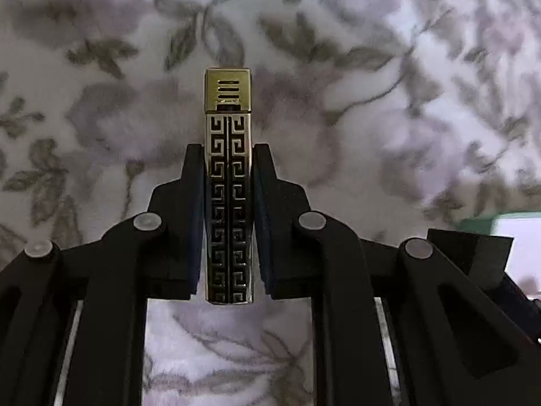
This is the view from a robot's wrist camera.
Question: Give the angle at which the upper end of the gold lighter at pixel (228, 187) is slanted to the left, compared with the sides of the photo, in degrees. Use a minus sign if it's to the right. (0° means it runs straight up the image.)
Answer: 1

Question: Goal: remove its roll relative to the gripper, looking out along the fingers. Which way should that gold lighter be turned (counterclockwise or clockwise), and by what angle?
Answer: turn it CW by 1°

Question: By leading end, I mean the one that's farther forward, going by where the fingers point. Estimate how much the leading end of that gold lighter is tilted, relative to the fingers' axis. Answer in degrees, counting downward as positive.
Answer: -56

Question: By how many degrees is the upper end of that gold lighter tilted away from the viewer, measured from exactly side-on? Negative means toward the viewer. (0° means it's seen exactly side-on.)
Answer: -1

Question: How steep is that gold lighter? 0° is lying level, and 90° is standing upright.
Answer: 3°

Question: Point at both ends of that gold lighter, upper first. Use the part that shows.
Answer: (227, 68) and (230, 303)

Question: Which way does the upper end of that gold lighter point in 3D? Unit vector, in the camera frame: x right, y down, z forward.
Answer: x=-0.03, y=-1.00, z=-0.07

